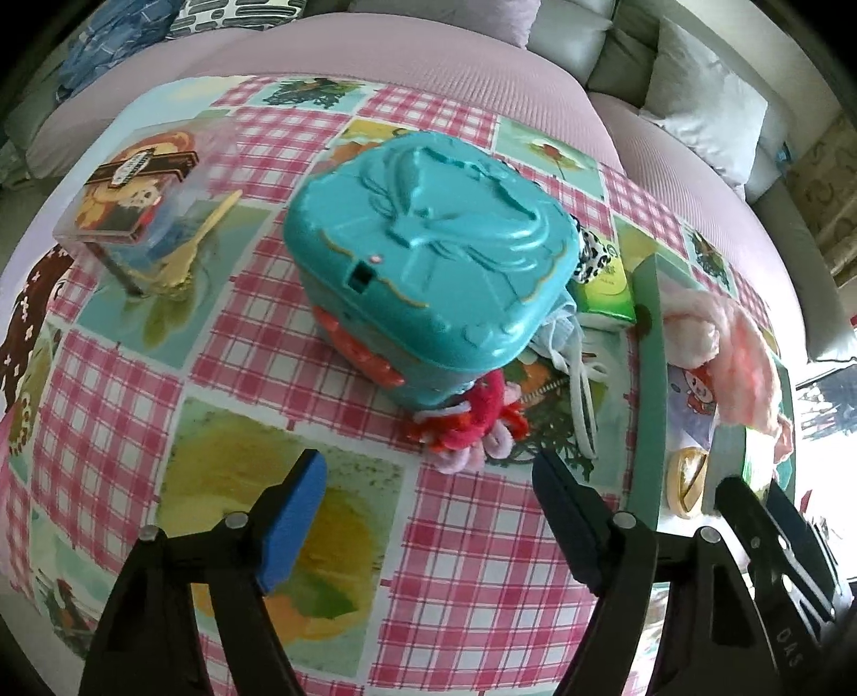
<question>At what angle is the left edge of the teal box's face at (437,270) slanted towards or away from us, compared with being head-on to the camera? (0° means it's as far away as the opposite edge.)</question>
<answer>towards us by 13 degrees</answer>
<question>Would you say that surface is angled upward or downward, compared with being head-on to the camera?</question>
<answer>upward</answer>
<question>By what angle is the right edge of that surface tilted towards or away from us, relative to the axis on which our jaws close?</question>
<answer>away from us by 9 degrees</answer>
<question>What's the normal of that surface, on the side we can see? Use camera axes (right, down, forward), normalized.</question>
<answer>x=0.17, y=-0.32, z=-0.93</answer>
